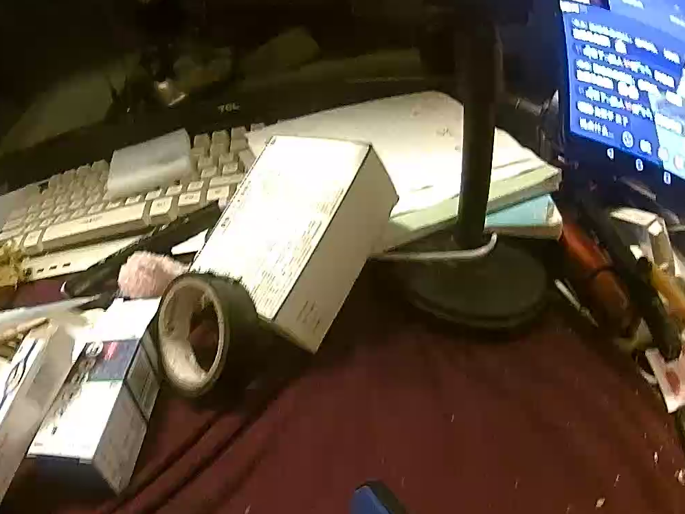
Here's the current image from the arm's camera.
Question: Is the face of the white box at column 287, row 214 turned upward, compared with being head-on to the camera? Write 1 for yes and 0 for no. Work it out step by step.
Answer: Normal (right, down, forward): [-0.36, -0.51, -0.78]
Result: 1

